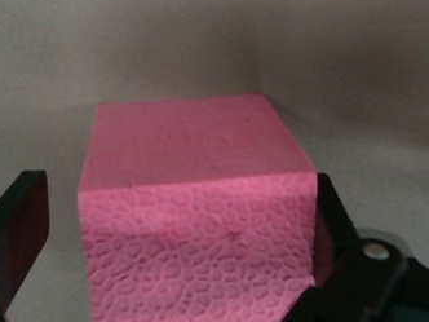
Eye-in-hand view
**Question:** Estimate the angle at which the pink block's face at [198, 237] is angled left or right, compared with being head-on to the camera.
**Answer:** 9° right.

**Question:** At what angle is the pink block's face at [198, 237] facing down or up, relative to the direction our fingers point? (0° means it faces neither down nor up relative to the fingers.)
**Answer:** 3° down.

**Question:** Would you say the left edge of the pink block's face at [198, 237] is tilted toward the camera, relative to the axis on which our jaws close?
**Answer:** Yep.

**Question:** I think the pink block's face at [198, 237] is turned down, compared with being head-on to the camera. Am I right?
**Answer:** Yep.

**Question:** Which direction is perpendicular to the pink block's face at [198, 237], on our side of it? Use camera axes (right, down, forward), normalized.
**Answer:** [0.16, 0.39, -0.90]

